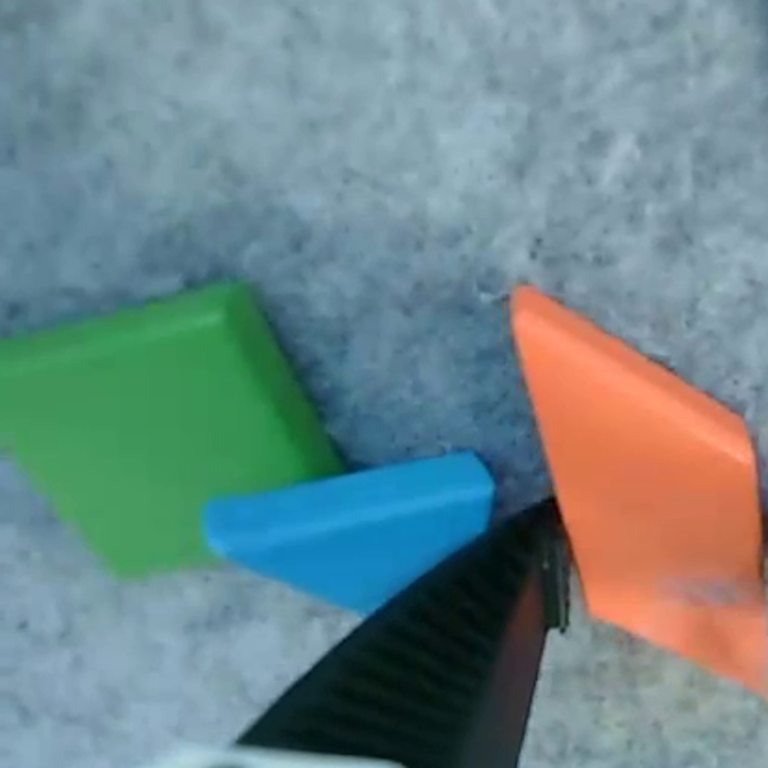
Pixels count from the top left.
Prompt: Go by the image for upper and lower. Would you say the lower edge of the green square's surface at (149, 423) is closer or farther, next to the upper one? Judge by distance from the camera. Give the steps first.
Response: Normal (right, down, forward): x=-0.19, y=0.53, z=-0.82
Result: farther

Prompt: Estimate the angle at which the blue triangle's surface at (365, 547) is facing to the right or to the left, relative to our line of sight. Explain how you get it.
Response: Normal (right, down, forward): x=0.18, y=0.49, z=-0.85
Result: right by 13 deg

